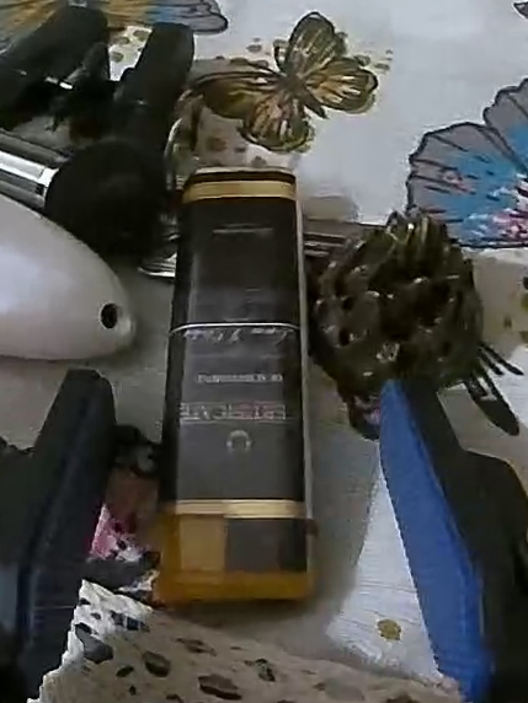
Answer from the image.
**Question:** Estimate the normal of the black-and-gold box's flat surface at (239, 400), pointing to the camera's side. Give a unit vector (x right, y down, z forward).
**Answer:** (-0.06, -0.44, -0.90)

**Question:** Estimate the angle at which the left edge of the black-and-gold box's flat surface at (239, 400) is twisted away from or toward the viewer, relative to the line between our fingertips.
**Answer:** 5 degrees away.

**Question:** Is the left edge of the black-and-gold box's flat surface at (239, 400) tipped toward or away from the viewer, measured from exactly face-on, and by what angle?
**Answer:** 6 degrees away.

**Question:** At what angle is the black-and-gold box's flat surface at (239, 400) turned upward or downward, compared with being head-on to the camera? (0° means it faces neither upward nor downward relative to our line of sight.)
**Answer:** 23 degrees up.

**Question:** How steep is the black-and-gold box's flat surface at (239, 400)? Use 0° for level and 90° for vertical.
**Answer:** 4 degrees.

